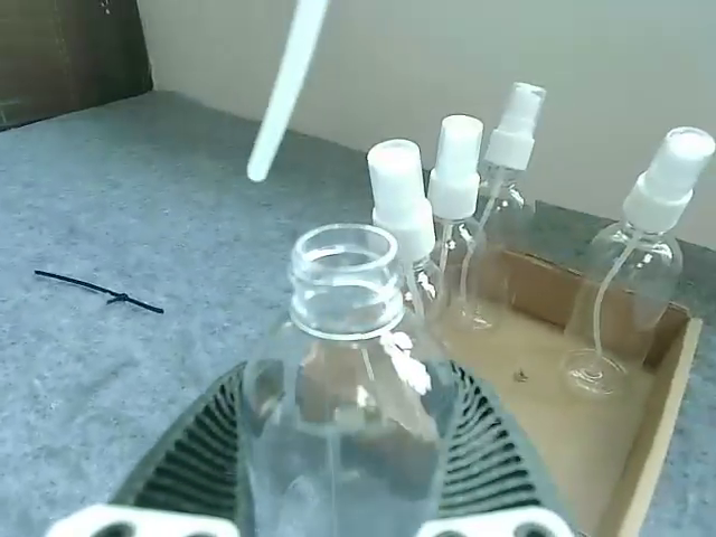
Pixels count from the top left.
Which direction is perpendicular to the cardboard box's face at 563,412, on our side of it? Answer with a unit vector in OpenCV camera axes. [0.00, -0.82, -0.58]
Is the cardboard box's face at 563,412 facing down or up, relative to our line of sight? Up.
